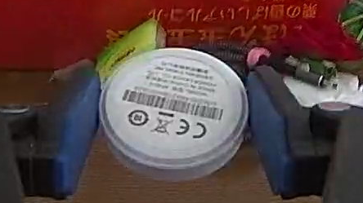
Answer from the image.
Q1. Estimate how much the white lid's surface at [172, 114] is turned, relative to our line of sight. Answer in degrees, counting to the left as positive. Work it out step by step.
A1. Normal (right, down, forward): [-0.02, -0.49, -0.87]
Result: 2

